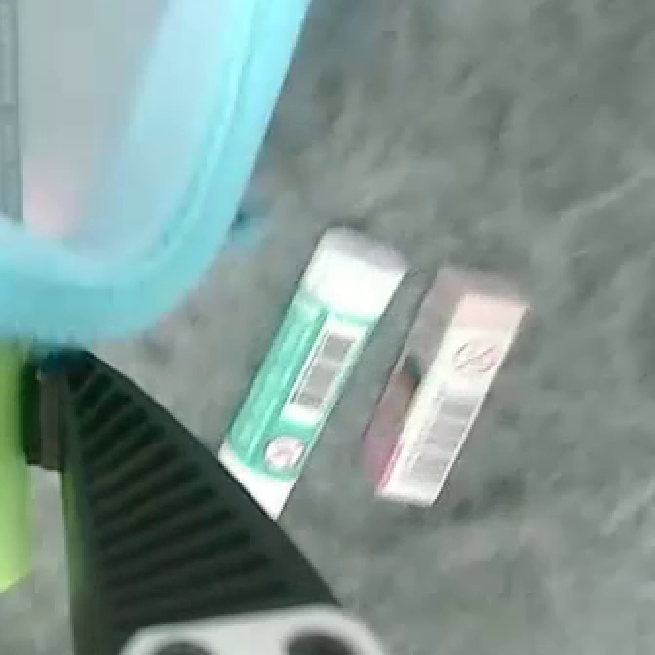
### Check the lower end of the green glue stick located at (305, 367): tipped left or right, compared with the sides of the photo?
Left.

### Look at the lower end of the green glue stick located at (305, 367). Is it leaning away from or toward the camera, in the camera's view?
Away from the camera.

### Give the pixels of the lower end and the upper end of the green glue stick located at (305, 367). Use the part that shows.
(243, 499) and (367, 237)

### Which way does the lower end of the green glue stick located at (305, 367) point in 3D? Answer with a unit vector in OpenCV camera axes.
[-0.40, 0.84, 0.37]

